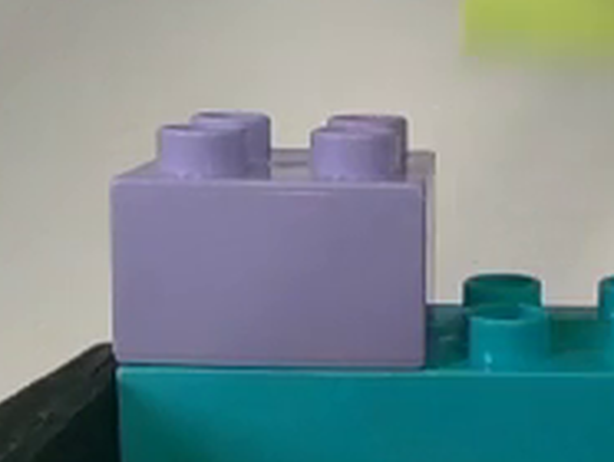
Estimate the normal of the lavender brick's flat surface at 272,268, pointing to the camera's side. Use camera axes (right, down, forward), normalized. [-0.14, 0.19, -0.97]
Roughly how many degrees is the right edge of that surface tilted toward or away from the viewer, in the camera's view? 10° toward the viewer
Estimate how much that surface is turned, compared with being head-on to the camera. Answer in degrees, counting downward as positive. 13
